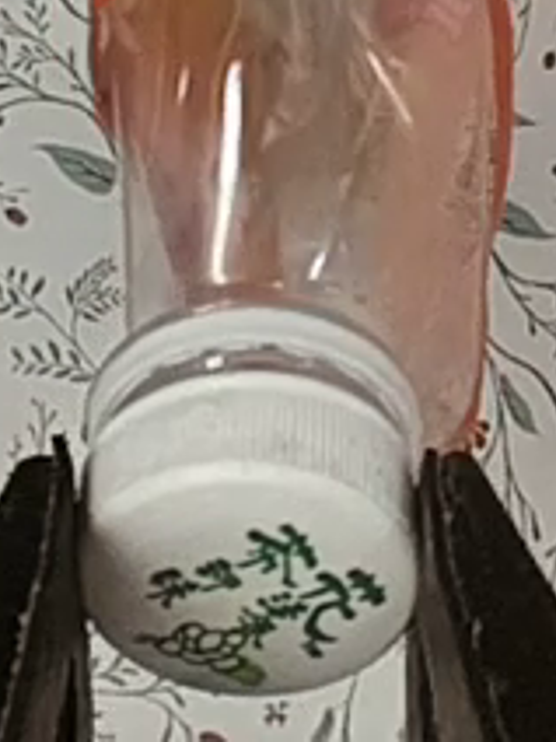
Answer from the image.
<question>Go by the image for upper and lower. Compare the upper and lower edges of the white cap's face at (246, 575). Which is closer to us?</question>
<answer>the upper edge</answer>
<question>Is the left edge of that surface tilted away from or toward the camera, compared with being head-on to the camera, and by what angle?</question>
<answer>4° away from the camera</answer>
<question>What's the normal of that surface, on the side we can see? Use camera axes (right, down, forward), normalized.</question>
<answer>(-0.03, 0.51, -0.86)</answer>
